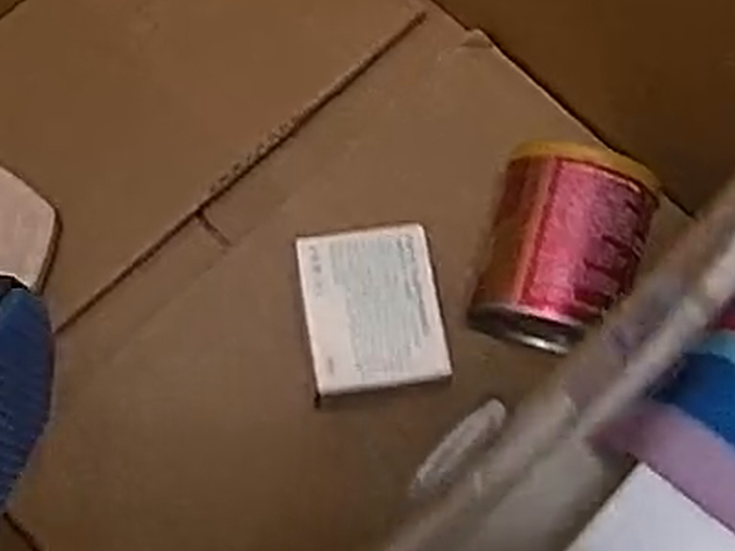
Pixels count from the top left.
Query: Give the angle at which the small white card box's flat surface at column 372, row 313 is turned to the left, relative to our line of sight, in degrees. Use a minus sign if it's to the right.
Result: 0
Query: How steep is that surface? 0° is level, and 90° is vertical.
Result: 5 deg
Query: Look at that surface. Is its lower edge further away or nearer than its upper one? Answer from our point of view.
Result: nearer
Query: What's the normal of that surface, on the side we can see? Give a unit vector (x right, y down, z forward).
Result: x=0.00, y=-0.23, z=-0.97
